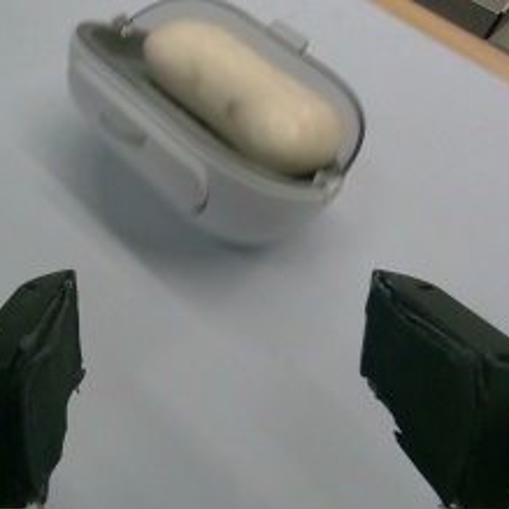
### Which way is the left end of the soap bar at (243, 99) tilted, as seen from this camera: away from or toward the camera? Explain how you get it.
Ends: left (152, 28); right (329, 166)
Axis, right to left (right, down, forward): [-0.72, -0.66, 0.23]
Result: Away from the camera

